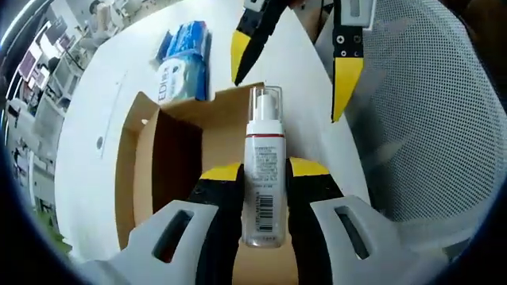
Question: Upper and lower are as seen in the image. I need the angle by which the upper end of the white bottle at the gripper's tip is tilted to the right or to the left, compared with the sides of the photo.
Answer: 0°.

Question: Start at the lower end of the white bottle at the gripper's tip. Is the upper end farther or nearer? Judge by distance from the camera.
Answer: Farther.

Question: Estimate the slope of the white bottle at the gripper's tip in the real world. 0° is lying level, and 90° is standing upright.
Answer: 1°.

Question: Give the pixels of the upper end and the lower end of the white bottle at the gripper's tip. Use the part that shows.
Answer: [265, 87] and [264, 247]

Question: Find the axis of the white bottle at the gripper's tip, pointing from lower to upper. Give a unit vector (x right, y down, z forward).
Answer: (0.03, -0.96, 0.27)

